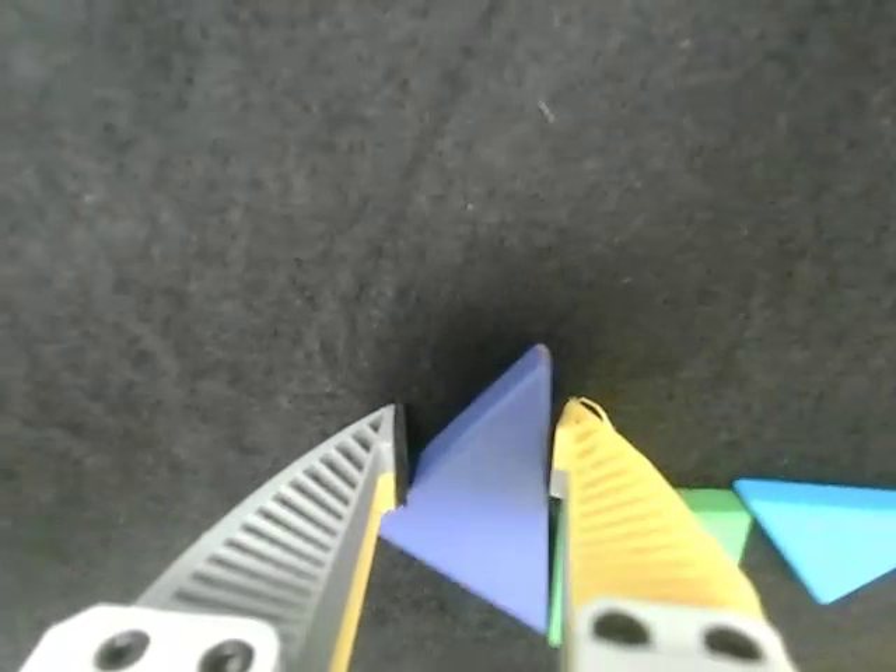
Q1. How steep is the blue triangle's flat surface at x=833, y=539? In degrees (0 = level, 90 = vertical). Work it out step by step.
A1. Normal (right, down, forward): x=-0.01, y=0.49, z=-0.87
Up: x=0.00, y=0.49, z=-0.87
Result: 1°

